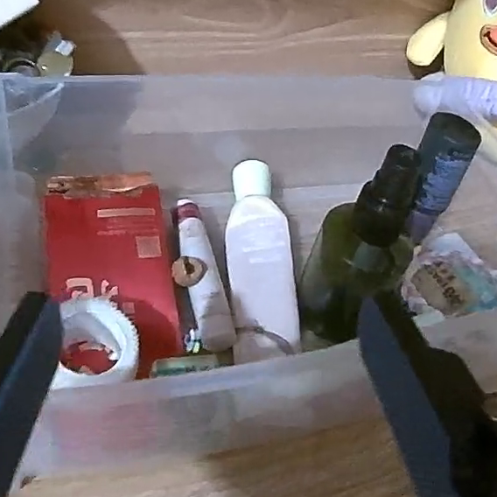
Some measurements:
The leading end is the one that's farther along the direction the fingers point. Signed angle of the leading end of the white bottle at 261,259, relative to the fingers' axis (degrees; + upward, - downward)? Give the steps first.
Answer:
Ends: upper 247,159; lower 273,359
Axis, lower to upper (right, down, forward): (-0.09, -0.78, 0.62)
Fingers: (-0.07, -0.41, 0.91)
Result: 27
